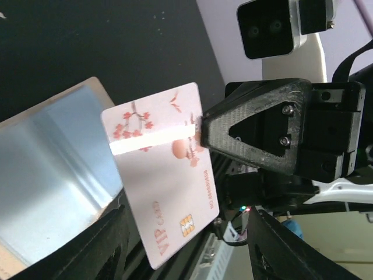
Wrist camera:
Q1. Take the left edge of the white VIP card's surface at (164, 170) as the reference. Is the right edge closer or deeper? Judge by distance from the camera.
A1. Deeper.

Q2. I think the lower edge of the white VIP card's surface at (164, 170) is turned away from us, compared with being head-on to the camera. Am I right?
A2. Yes.

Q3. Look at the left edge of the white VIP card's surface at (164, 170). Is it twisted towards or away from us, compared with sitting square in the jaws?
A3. Towards.

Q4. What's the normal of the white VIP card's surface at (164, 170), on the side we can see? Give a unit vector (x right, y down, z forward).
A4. (0.61, 0.10, -0.78)

